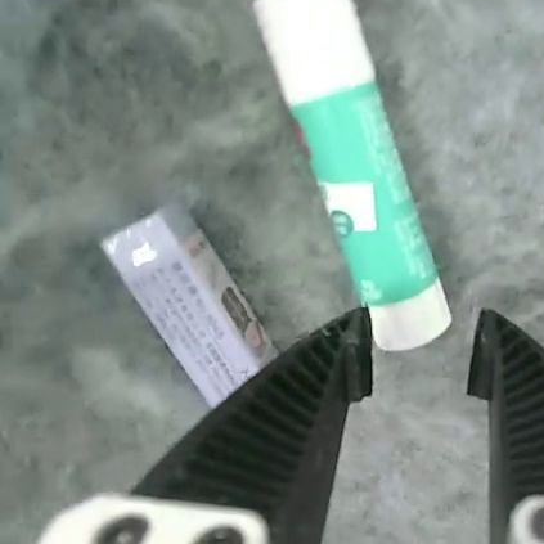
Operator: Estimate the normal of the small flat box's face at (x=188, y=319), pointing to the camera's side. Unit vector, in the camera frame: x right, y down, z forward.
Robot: (-0.19, 0.29, -0.94)
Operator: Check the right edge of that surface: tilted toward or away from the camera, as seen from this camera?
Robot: toward
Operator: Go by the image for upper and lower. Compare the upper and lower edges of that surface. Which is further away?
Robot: lower
